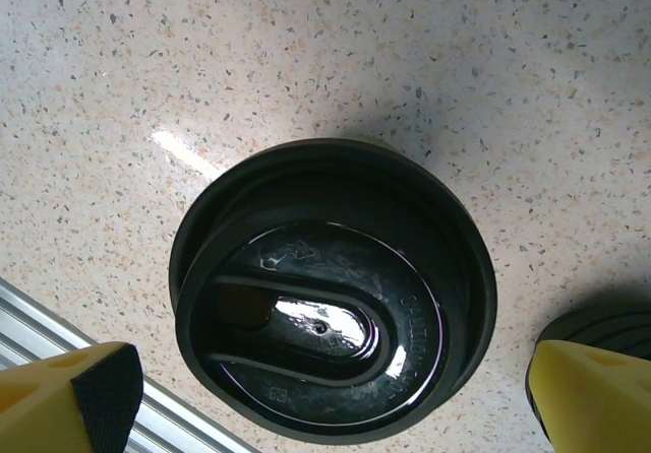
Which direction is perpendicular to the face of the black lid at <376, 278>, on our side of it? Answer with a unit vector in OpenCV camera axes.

[-0.15, 0.36, -0.92]

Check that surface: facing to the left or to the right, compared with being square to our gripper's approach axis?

to the left

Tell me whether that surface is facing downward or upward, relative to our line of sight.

downward

